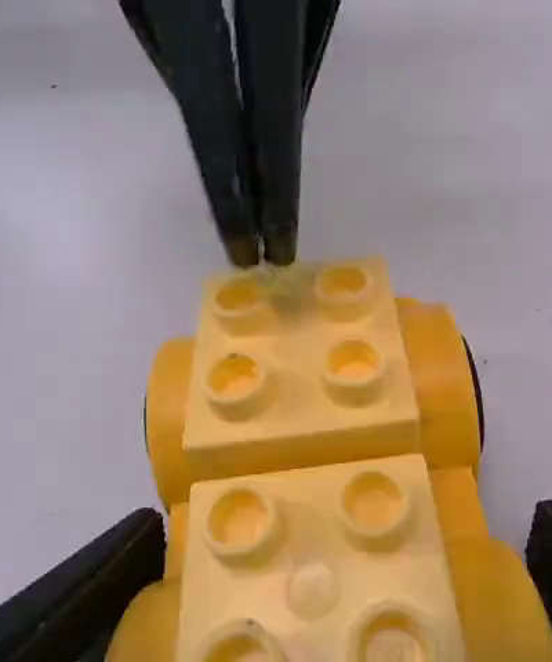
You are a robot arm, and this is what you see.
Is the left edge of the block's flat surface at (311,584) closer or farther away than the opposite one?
farther away
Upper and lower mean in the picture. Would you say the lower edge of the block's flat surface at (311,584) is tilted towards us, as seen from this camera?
yes
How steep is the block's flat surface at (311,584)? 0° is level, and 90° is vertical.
1 deg
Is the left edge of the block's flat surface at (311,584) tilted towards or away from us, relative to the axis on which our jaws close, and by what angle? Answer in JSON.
{"direction": "away", "degrees": 5}
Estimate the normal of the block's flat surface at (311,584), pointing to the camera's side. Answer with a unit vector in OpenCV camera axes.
[-0.20, -0.64, -0.74]
